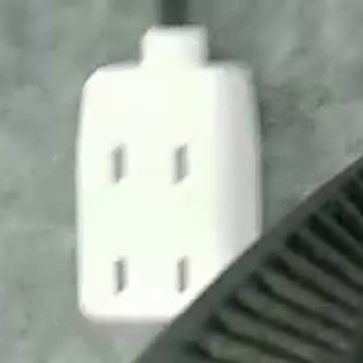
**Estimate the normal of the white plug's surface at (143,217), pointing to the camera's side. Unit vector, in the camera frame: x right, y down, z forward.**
x=-0.36, y=0.11, z=-0.93

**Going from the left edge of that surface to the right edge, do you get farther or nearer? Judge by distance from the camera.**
nearer

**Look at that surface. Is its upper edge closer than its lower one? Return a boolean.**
true

